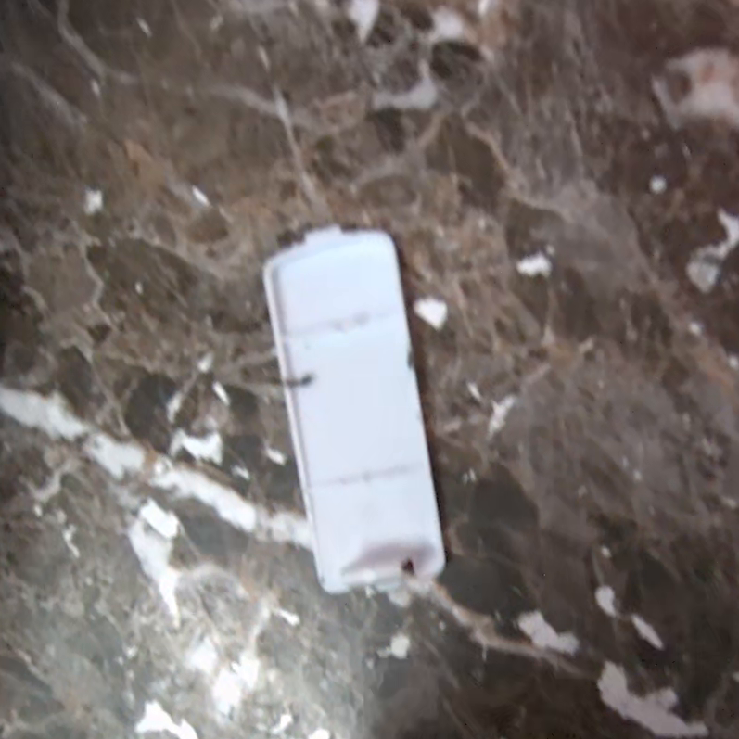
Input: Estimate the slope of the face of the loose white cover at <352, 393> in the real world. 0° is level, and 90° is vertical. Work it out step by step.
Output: Normal (right, down, forward): [-0.23, -0.13, -0.96]
Up: [-0.23, -0.16, -0.96]
Result: 2°
